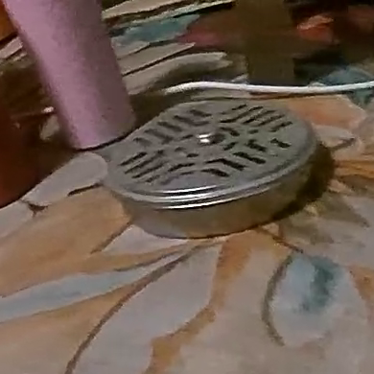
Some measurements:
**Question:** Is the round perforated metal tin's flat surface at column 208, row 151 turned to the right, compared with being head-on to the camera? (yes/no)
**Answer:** No.

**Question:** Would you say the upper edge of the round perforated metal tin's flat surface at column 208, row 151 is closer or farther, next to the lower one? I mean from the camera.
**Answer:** Farther.

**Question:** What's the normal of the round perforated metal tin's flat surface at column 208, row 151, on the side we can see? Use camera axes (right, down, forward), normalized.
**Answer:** [-0.22, -0.82, -0.53]

